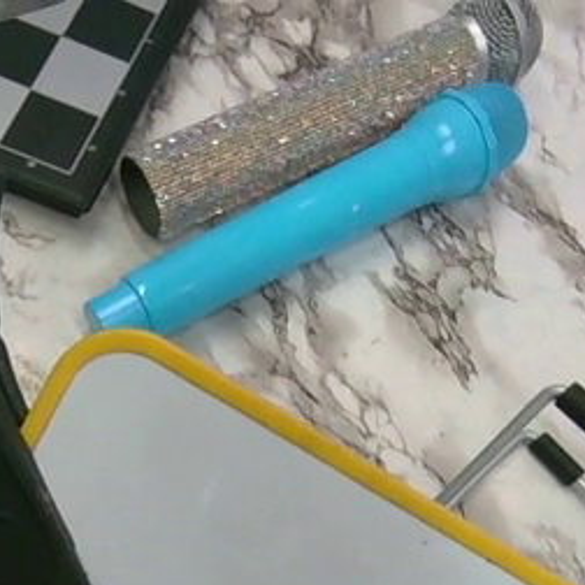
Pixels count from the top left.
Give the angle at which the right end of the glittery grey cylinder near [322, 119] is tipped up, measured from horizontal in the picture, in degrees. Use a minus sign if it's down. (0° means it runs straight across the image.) 26
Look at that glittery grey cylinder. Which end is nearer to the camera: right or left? Left
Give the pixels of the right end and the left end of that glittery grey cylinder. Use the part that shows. [537, 14] and [131, 211]
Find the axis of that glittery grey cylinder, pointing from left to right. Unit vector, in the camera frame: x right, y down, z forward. (0.81, -0.41, 0.42)
